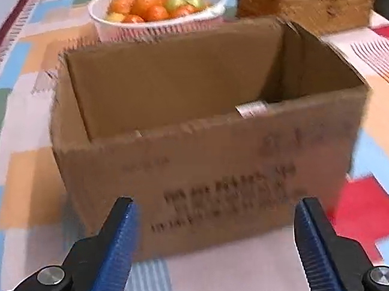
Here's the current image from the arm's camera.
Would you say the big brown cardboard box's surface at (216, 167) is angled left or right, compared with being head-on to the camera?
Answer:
Right.
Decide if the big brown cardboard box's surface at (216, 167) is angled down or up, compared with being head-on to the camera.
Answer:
Down.
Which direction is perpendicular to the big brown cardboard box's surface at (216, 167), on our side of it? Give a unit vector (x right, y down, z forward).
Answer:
x=0.23, y=0.65, z=-0.72
